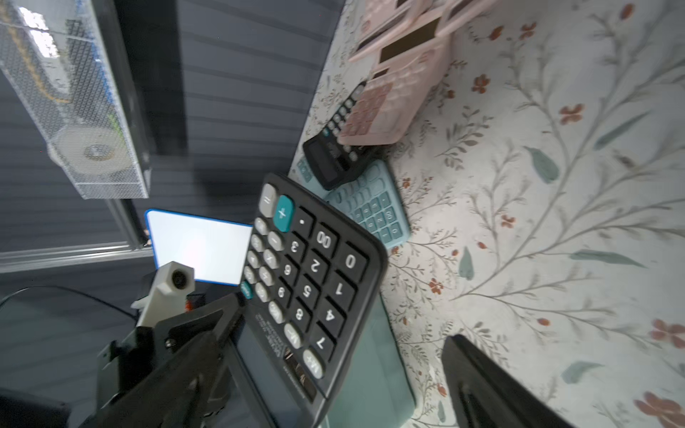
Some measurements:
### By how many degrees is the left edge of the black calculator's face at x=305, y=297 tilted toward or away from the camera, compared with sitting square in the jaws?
Away by 41 degrees.

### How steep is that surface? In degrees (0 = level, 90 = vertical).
21 degrees.

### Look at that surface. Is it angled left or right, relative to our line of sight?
Left.

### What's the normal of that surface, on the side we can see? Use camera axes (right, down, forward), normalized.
x=-0.62, y=0.02, z=-0.78

